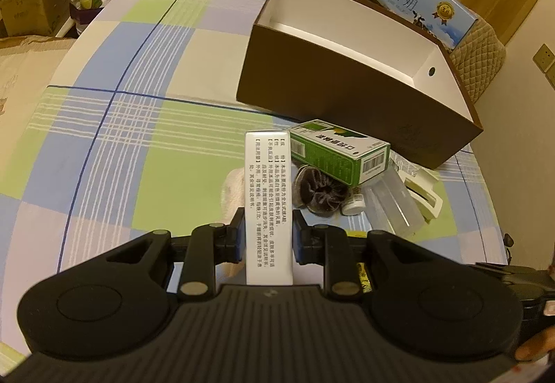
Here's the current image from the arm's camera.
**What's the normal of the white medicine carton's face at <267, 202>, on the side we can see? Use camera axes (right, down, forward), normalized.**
(0.03, -0.03, -1.00)

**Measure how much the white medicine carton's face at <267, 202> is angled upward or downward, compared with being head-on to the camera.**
0 degrees.

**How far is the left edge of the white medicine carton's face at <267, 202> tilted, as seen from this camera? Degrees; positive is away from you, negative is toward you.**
0

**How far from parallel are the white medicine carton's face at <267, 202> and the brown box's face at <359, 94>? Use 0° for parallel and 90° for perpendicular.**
67 degrees.

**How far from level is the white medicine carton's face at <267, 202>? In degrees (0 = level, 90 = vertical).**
26 degrees.

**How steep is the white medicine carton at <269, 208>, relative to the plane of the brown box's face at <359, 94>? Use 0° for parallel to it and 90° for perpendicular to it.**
63 degrees.

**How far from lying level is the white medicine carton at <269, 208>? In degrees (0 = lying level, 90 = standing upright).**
20 degrees.

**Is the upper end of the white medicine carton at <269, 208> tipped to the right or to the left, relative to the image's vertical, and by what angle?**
3 degrees to the left.

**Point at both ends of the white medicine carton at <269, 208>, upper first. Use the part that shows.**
<265, 130> and <272, 285>

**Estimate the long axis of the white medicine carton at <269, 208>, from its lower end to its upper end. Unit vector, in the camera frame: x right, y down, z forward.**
(-0.05, -1.00, 0.03)

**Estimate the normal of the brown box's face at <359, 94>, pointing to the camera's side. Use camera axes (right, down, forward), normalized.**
(-0.18, 0.89, -0.43)

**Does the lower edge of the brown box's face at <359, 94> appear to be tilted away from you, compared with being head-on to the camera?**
Yes.

